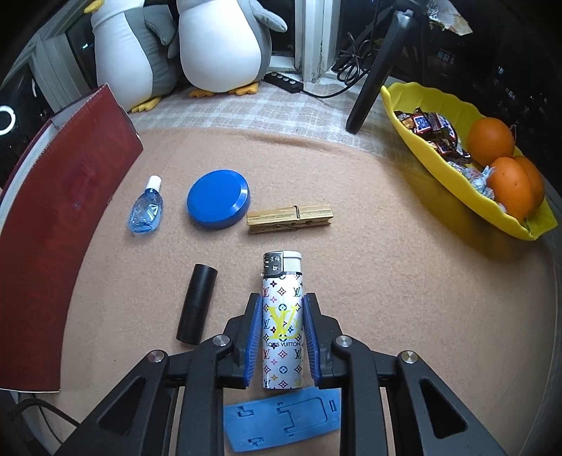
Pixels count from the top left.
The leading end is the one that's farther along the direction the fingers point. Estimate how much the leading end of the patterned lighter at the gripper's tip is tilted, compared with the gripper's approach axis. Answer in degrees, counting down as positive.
-57

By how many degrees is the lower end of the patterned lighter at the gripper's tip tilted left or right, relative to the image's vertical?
3 degrees right

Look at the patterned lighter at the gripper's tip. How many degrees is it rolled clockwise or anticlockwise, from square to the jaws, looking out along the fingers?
4 degrees anticlockwise

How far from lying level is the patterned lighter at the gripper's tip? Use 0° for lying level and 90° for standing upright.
5 degrees

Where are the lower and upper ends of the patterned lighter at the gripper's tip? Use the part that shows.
285,389 and 278,251

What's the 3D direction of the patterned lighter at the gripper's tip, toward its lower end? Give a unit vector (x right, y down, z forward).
x=0.05, y=0.92, z=-0.39

